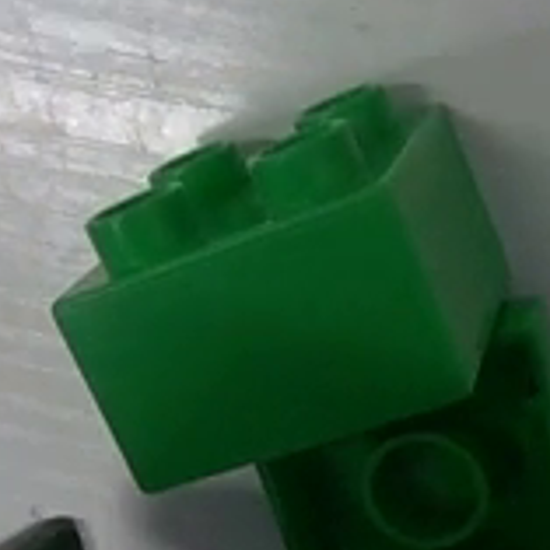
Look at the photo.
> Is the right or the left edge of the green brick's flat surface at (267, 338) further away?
left
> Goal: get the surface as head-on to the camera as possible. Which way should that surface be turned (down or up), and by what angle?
turn it 20 degrees up
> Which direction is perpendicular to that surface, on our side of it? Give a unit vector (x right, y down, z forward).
x=-0.27, y=0.28, z=-0.92
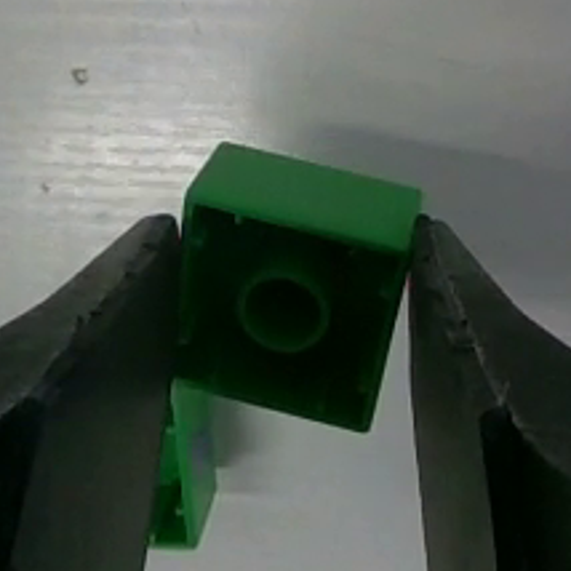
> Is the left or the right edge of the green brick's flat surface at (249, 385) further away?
left
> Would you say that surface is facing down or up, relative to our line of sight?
down
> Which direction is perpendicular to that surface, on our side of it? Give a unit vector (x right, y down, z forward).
x=-0.20, y=0.38, z=-0.90
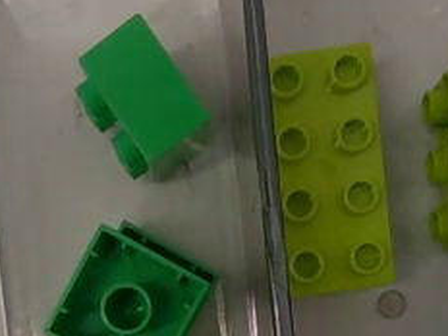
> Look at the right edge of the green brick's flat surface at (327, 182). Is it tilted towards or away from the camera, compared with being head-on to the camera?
away
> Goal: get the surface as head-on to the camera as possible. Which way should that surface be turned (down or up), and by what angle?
turn it 11 degrees down
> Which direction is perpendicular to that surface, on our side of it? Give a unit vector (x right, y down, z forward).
x=0.11, y=-0.21, z=-0.97
